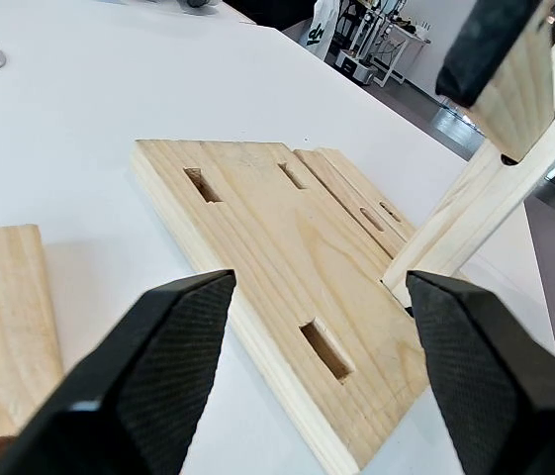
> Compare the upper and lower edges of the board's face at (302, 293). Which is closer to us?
lower
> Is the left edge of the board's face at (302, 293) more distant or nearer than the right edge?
nearer
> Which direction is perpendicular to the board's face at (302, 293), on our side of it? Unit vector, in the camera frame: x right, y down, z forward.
(0.34, -0.68, -0.65)
